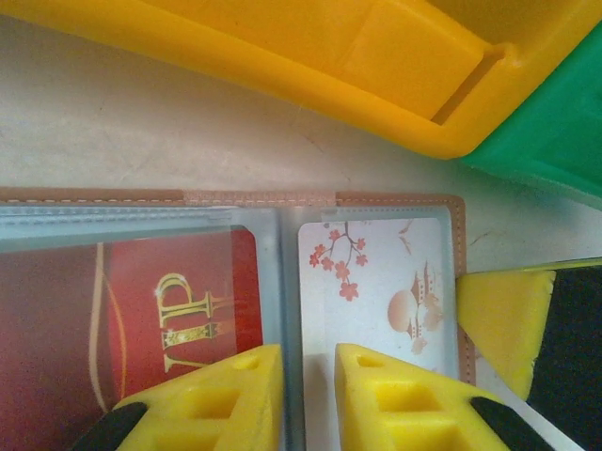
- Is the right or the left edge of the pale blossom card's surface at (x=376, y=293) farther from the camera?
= Right
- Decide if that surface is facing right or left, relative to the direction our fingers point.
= Right
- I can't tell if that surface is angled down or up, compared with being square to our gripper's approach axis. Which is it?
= Up
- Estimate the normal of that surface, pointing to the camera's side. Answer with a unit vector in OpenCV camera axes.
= (0.49, -0.09, -0.87)
